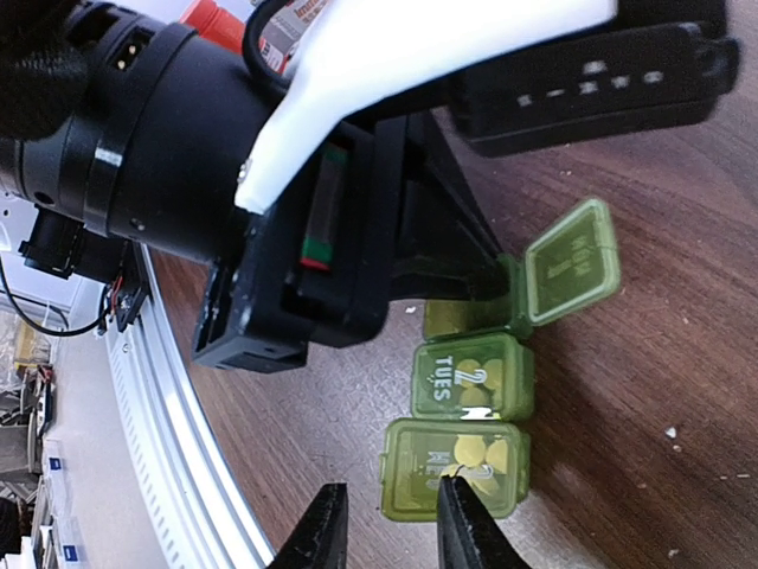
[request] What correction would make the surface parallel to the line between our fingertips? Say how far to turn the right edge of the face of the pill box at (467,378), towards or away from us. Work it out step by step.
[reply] Normal (right, down, forward): (-0.58, -0.28, -0.77)
Line between the fingertips: (1.00, -0.02, -0.03)
Result: Turn it 33 degrees away from us.
